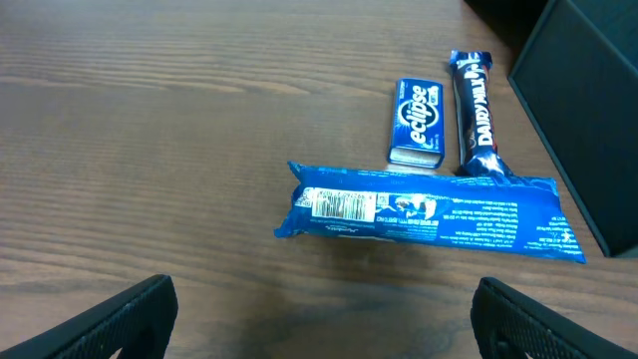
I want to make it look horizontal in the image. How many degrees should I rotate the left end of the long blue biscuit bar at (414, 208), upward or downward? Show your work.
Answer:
Ends: left (278, 196); right (586, 224)
Result: turn it down by 5 degrees
